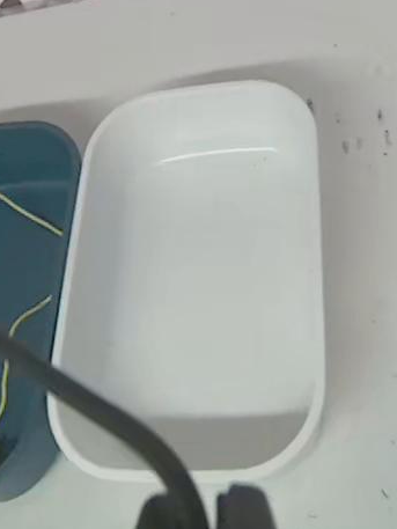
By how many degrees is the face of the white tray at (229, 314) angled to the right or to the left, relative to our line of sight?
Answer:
left by 16°
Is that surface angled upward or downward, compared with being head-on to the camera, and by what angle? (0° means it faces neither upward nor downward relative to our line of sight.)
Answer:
up by 22°
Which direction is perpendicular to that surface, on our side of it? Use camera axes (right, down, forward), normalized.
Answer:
[-0.28, -0.42, -0.86]
